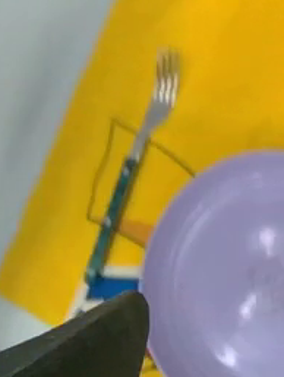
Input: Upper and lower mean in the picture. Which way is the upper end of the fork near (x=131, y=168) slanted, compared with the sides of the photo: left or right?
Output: Right
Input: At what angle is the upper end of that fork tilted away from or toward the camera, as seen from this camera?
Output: 2 deg away from the camera
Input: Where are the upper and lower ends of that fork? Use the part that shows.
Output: (x=179, y=53) and (x=84, y=284)
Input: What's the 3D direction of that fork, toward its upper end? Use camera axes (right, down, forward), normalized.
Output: x=0.37, y=-0.93, z=0.01
